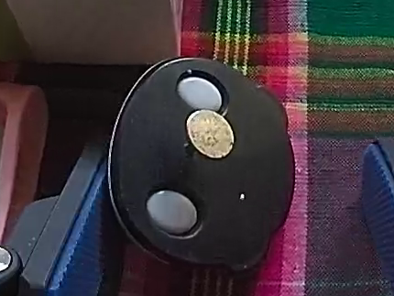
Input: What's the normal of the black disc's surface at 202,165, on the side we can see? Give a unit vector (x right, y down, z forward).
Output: [0.25, -0.23, -0.94]
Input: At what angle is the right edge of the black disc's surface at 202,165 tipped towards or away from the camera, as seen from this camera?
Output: Away from the camera by 16°.
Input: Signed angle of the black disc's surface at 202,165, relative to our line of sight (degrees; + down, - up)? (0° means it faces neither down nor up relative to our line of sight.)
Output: -12
